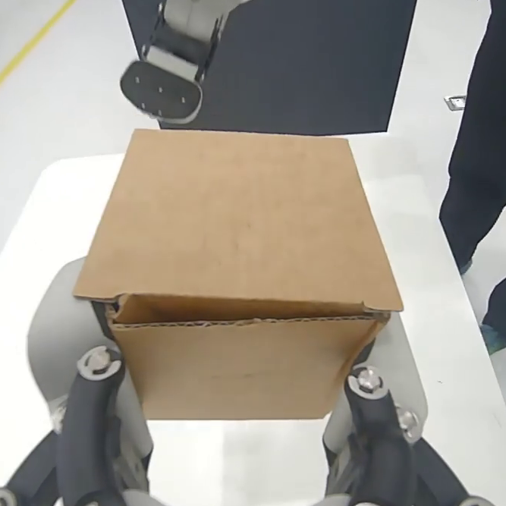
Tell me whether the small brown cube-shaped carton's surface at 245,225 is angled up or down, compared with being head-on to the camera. up
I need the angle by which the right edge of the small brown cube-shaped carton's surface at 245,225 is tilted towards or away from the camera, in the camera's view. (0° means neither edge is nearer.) 5° away from the camera
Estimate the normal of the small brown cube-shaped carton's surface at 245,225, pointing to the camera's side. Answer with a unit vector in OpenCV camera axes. [0.08, -0.67, -0.74]
